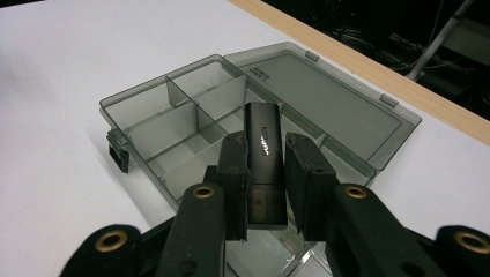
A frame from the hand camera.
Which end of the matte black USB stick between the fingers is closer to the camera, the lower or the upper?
Lower.

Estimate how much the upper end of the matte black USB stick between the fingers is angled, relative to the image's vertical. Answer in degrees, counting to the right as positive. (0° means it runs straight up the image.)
-3

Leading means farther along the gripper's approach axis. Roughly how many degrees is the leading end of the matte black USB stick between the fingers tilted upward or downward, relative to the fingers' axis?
46 degrees up.

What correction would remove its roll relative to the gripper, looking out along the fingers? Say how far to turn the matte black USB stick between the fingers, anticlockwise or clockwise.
Turn it 1 degree clockwise.

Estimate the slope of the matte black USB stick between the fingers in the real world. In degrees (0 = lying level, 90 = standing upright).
14 degrees.

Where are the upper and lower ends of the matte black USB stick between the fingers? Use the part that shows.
(263, 102) and (269, 229)

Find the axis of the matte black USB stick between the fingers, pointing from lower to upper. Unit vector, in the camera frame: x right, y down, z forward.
(-0.01, -0.90, 0.43)

